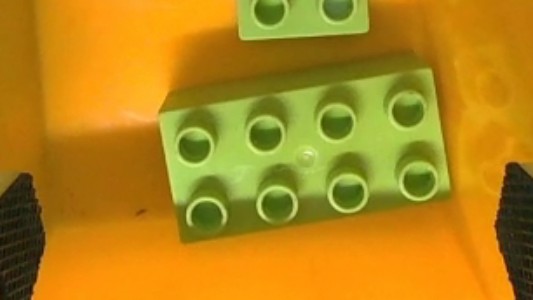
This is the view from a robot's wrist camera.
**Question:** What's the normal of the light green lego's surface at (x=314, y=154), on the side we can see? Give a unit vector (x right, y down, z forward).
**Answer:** x=0.02, y=0.30, z=-0.96

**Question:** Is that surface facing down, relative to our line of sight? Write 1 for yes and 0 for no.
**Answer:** 1

